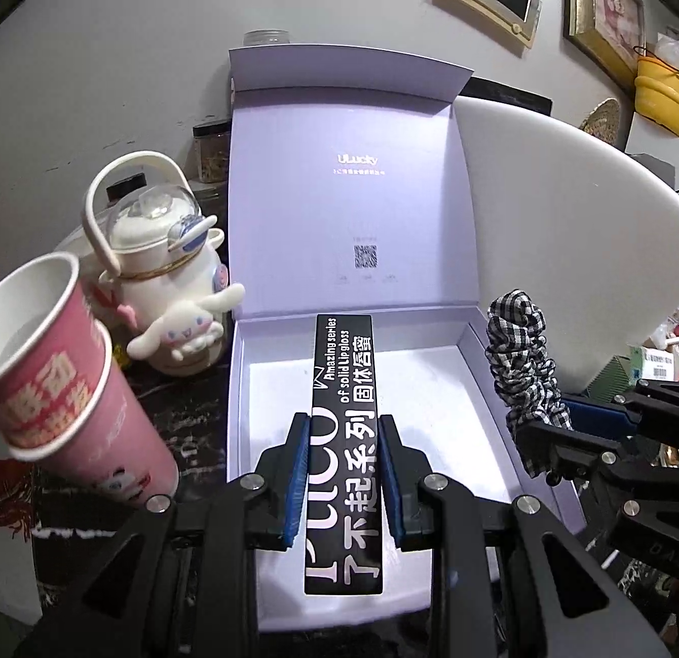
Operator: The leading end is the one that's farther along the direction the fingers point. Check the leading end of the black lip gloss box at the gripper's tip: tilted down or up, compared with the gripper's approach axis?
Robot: Up.
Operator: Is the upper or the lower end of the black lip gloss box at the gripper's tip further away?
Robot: Upper.
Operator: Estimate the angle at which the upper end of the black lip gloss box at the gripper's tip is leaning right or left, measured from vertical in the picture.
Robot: 0°.
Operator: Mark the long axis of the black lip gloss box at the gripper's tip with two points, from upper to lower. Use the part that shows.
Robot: (344, 314) and (343, 595)
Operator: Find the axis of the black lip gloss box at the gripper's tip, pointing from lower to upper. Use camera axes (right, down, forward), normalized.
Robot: [0.01, -0.77, 0.64]
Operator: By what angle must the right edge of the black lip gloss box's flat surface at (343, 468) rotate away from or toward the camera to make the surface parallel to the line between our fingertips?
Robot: 0°.
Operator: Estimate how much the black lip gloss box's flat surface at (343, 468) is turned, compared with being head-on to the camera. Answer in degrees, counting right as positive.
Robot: 2
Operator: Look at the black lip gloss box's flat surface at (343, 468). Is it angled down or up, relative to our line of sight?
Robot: Up.
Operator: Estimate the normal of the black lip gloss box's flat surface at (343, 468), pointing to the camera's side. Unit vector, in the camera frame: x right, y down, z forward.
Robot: [0.01, -0.64, -0.77]
